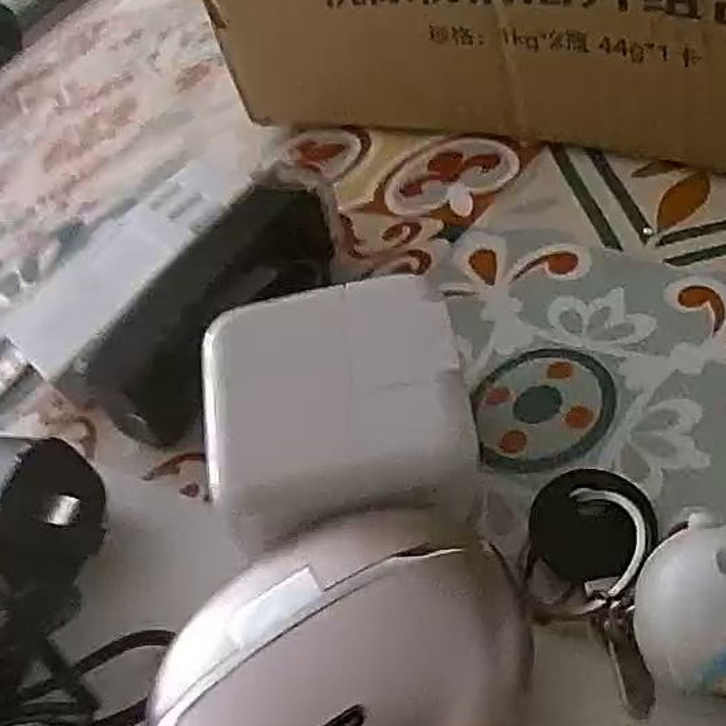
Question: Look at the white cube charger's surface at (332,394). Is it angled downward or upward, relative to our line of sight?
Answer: upward

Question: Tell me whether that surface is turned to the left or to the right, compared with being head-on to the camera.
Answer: to the left

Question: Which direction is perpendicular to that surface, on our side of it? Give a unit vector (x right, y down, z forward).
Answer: x=-0.15, y=-0.58, z=-0.80

